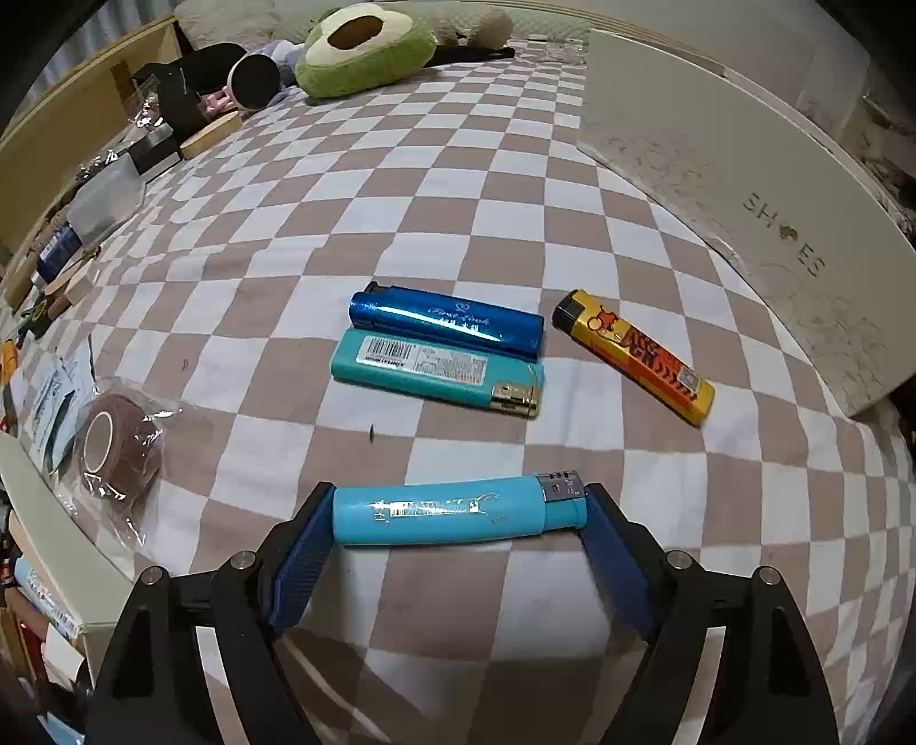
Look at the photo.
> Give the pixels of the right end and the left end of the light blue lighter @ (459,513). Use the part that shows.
(585,496) and (332,520)
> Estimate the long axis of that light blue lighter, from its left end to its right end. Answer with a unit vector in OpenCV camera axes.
[1.00, -0.08, 0.05]
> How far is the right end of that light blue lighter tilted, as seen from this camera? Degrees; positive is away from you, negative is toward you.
1
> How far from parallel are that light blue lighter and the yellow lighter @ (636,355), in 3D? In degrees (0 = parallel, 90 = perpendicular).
48°
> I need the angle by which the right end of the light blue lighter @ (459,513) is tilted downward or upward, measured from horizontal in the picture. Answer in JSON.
{"direction": "up", "degrees": 5}
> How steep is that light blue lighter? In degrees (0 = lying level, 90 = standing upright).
0°
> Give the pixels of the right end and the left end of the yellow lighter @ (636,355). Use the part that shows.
(708,415) and (560,300)
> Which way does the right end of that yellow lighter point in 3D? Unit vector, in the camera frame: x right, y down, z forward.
[0.73, 0.59, -0.34]
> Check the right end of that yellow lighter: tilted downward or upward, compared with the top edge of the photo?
down
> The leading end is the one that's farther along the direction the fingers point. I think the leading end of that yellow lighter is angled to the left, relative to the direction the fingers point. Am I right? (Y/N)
Y
